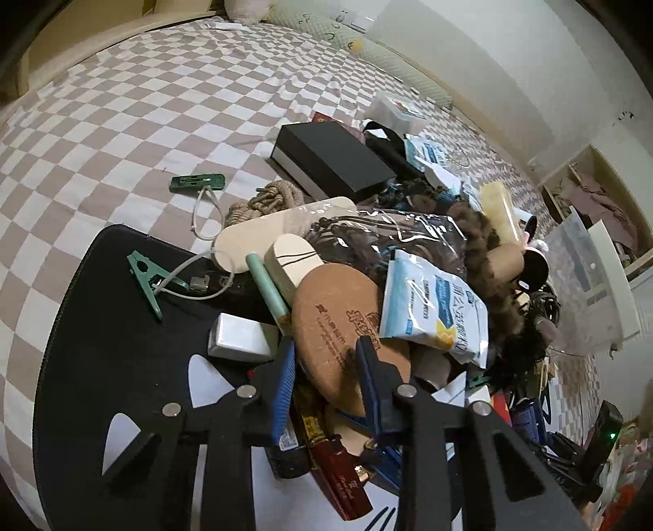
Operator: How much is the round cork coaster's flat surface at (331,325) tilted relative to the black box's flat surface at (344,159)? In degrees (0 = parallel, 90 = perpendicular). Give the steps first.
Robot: Normal (right, down, forward): (0.49, -0.55, -0.67)
Other normal: (0.41, -0.47, -0.78)
Result: 9 degrees.
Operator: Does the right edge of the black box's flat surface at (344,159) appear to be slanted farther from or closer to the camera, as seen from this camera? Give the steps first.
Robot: Normal (right, down, forward): (0.41, -0.47, -0.78)
Result: Farther from the camera.
